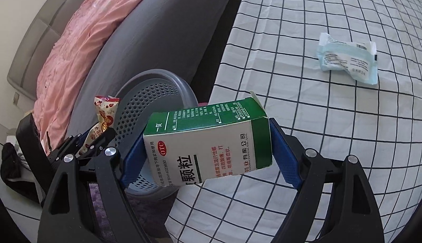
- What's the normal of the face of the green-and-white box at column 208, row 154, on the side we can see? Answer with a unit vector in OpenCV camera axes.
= x=0.06, y=0.15, z=-0.99
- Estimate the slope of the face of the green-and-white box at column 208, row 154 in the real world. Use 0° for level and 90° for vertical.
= 32°
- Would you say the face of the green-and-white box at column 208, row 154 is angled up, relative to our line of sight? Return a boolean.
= False
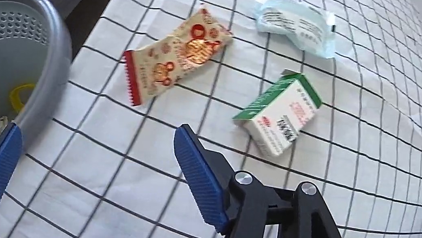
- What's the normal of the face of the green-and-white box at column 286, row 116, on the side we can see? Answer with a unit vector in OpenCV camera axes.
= x=0.31, y=-0.30, z=-0.90
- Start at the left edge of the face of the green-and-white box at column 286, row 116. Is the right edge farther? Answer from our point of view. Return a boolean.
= True
